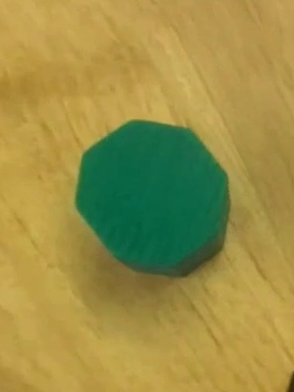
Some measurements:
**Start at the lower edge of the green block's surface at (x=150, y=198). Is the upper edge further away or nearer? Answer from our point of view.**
Further away

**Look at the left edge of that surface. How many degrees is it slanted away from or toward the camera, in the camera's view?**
8° away

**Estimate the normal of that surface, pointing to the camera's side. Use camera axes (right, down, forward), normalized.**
(-0.14, -0.18, -0.97)

